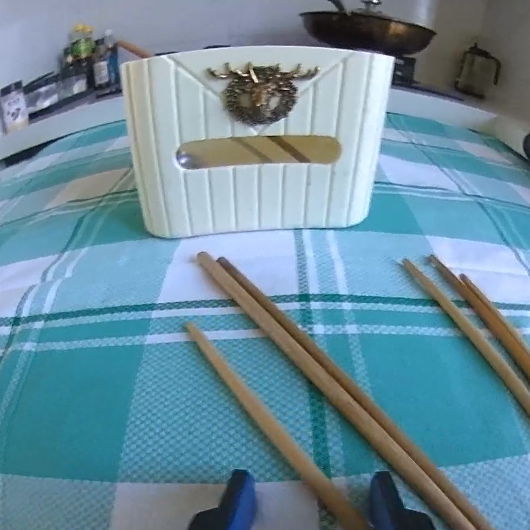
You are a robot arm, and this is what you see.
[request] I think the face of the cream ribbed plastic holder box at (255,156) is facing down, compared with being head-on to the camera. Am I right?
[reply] Yes
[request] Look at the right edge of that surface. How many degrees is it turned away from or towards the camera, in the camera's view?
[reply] 2 deg away
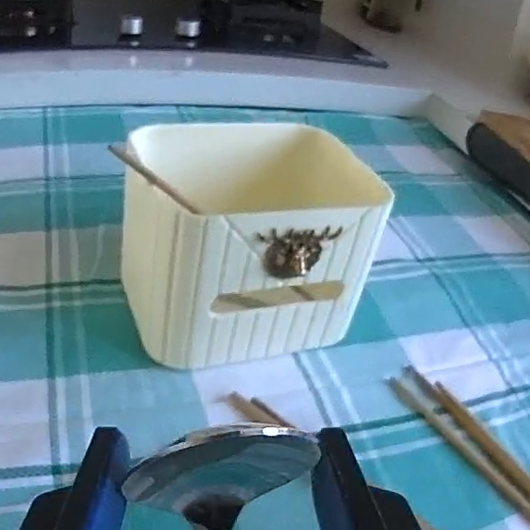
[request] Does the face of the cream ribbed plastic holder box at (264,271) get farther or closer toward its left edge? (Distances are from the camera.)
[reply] Closer
